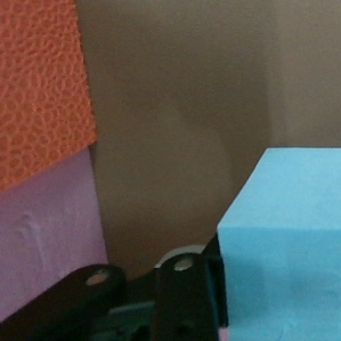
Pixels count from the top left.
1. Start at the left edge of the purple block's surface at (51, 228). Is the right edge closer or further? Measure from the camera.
further
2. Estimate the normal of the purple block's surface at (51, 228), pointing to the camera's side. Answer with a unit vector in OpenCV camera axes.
[0.91, 0.02, -0.41]
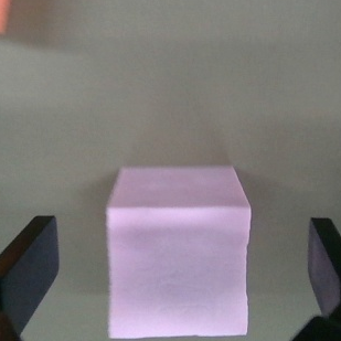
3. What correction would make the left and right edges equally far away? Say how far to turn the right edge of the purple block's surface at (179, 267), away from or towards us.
turn it 1 degree towards us
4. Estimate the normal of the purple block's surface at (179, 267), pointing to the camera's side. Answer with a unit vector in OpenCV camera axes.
[0.00, 0.29, -0.96]
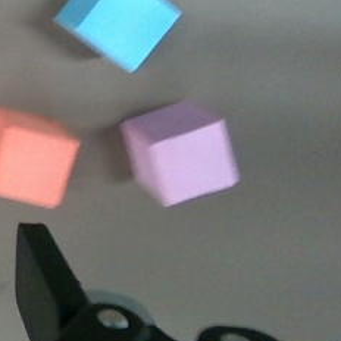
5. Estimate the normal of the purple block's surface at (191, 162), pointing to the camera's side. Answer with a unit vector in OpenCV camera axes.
[0.41, 0.38, -0.83]
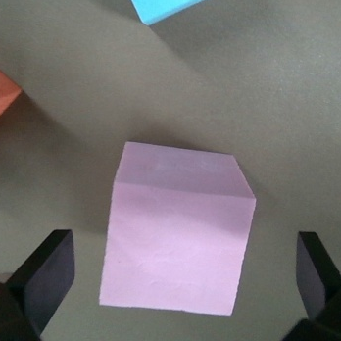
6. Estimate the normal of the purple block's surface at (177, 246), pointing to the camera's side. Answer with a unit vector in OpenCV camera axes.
[0.02, 0.34, -0.94]
